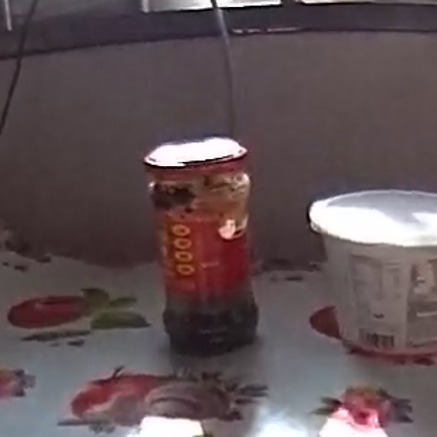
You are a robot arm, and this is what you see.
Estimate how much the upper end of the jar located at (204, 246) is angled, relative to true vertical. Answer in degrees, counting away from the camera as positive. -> 1
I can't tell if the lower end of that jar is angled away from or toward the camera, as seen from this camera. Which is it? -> away from the camera
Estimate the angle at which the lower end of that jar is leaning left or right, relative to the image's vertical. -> 6° right
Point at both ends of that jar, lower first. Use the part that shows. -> (215, 353) and (193, 139)
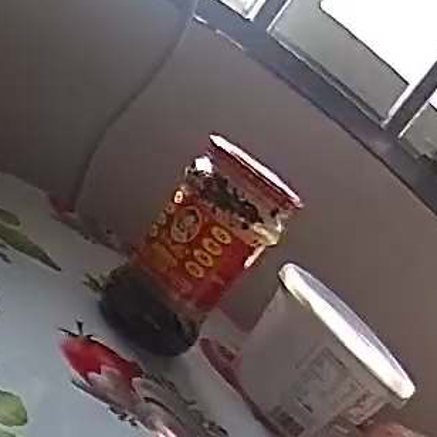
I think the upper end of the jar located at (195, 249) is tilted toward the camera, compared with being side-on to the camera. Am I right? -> yes
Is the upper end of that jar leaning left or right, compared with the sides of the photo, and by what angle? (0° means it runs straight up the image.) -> 36° right
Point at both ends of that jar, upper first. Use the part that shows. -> (258, 162) and (130, 337)
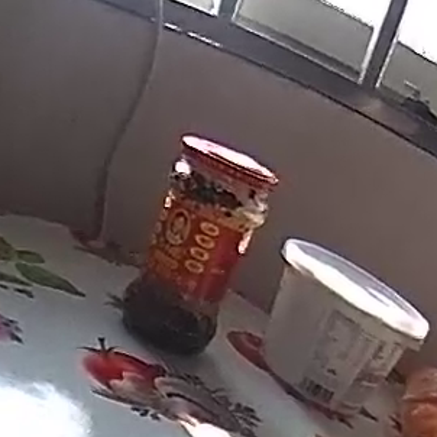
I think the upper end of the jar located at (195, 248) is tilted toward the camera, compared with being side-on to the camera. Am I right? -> yes
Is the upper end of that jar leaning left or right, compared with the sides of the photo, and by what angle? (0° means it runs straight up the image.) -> 21° right
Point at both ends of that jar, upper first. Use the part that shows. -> (232, 149) and (156, 346)
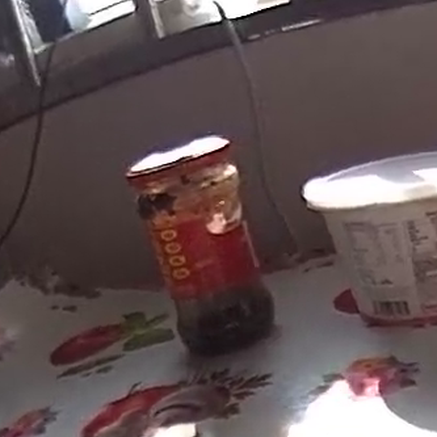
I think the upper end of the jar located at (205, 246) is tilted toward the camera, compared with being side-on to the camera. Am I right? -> yes
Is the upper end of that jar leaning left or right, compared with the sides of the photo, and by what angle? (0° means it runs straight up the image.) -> 16° left
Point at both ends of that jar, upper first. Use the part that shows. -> (177, 145) and (235, 348)
